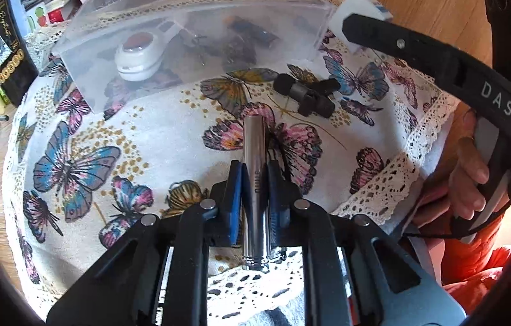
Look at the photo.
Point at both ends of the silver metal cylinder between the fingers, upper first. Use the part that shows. [253, 115] and [257, 271]
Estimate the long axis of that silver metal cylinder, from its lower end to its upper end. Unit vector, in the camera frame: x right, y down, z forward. [-0.02, -0.89, 0.46]
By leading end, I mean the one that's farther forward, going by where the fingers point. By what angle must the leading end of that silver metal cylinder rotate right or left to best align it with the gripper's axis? turn it 1 deg right
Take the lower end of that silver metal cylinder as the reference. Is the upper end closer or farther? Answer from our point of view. farther
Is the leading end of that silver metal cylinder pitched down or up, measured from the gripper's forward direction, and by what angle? 34 deg up
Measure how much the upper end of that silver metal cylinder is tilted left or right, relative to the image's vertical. 1 deg left
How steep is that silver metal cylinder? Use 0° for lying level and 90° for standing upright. 2 deg
